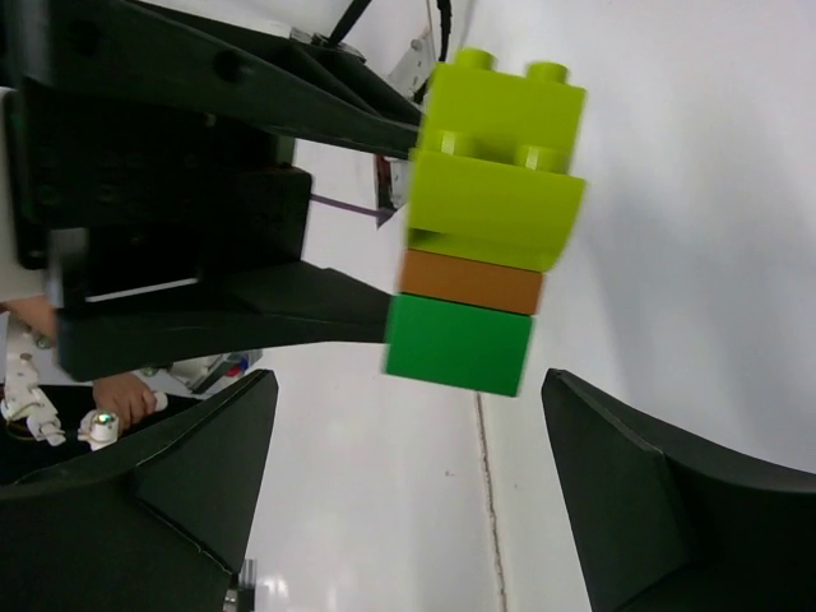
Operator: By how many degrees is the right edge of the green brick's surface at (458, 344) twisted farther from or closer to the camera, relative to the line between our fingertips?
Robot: 2° closer to the camera.
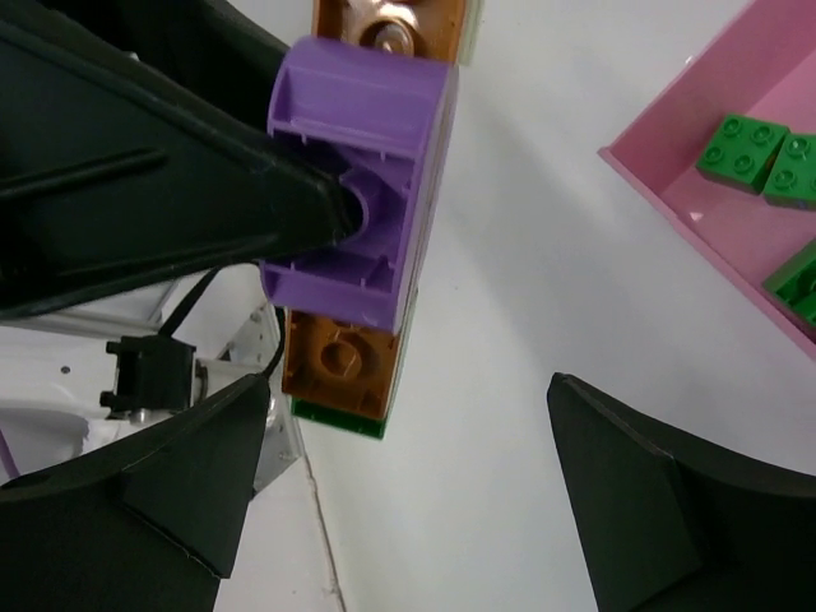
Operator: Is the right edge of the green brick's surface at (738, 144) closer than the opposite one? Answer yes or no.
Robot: Yes.
